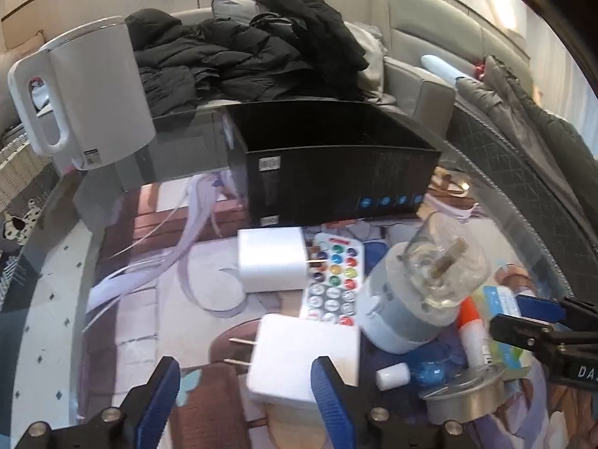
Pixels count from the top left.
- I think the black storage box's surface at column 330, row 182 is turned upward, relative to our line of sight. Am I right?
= no
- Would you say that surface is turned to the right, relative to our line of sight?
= yes
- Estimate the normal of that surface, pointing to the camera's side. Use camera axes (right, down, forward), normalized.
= (0.33, 0.64, -0.69)
